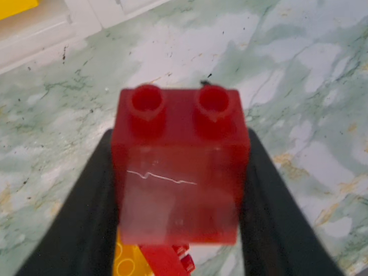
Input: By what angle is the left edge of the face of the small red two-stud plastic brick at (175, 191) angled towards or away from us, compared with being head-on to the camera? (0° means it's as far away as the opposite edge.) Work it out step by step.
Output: Normal (right, down, forward): (0.04, 0.73, -0.69)
Result: Towards by 2°
